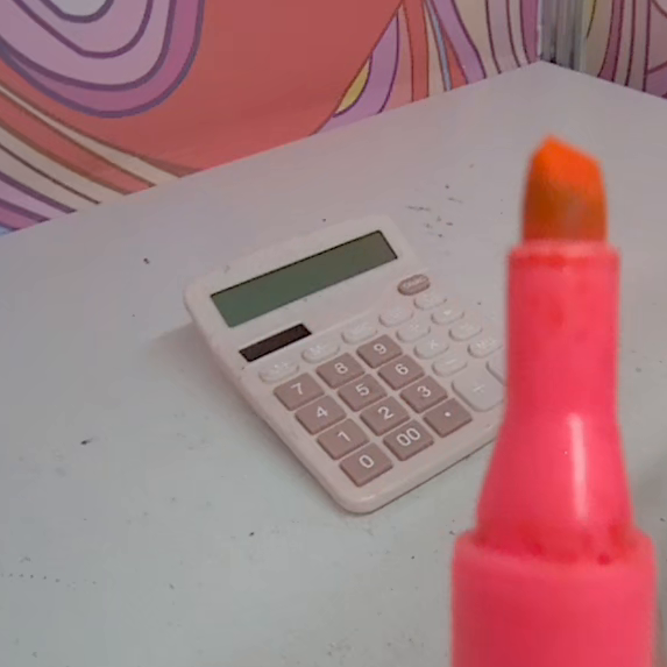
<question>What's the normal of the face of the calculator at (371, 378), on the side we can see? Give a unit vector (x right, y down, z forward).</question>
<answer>x=-0.05, y=-0.77, z=-0.63</answer>
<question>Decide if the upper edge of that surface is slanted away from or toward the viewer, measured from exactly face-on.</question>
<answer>away from the viewer</answer>
